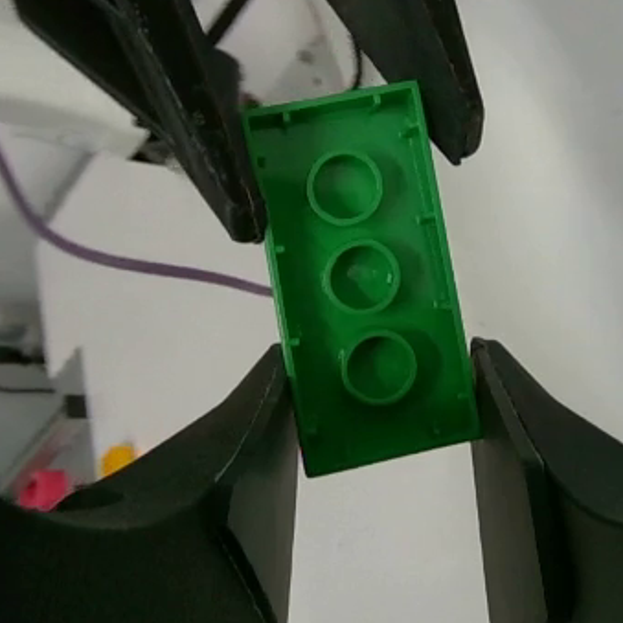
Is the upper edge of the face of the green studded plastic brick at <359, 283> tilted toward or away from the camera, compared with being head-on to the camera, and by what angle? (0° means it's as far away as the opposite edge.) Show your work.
Normal (right, down, forward): [-0.01, 0.07, -1.00]
Result: 2 degrees toward the camera.
